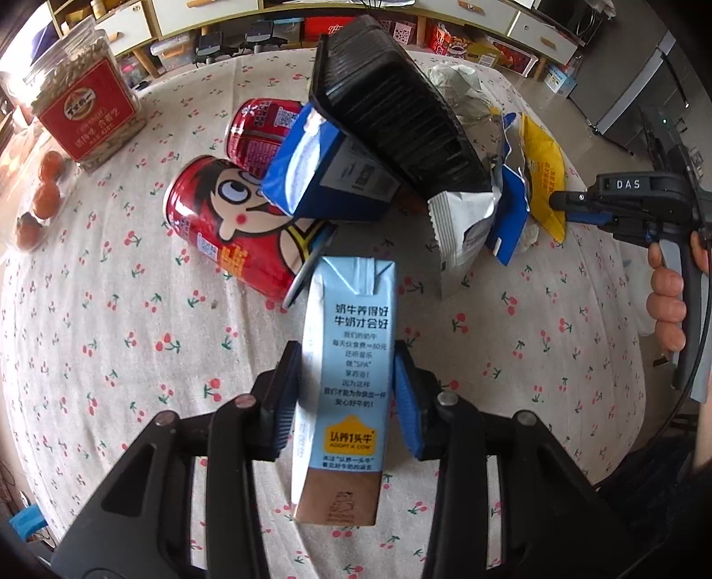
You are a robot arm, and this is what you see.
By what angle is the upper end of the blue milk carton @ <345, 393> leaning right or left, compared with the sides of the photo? Right by 4 degrees
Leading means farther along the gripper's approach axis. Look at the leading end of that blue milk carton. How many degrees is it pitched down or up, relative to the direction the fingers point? Up by 54 degrees
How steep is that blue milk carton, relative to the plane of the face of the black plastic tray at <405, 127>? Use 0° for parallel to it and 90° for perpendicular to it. 68 degrees
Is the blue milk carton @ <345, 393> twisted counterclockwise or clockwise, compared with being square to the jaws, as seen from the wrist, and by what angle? Clockwise by 5 degrees
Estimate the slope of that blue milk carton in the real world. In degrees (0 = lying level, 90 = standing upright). 4 degrees
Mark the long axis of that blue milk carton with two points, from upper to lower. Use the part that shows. <354, 256> and <335, 525>
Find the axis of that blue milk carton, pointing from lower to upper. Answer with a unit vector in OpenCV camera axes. (0.05, -0.94, 0.33)
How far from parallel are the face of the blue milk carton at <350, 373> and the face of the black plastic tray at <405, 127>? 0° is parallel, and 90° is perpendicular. 75 degrees
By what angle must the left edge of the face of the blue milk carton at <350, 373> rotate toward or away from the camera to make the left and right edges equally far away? Turn it away from the camera by 5 degrees
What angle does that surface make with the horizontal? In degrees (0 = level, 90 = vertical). 5 degrees
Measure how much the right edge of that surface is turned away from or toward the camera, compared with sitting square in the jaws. Away by 3 degrees
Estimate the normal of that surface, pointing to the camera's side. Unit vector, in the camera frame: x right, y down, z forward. (0.10, -0.32, -0.94)
